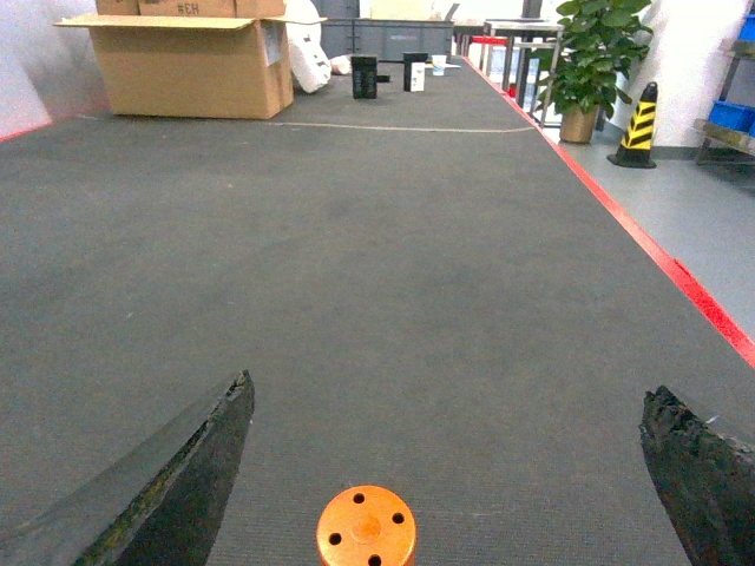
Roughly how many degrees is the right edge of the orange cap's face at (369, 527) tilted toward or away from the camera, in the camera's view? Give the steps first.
Normal (right, down, forward): (0.01, -0.86, -0.51)
Result: 0 degrees
